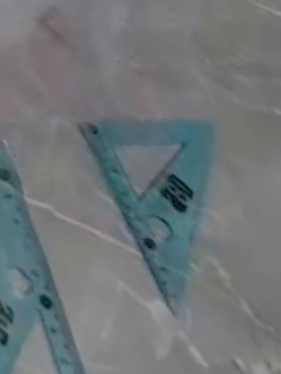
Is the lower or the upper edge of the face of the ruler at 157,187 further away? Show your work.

Normal (right, down, forward): [0.57, -0.49, -0.66]
Result: upper

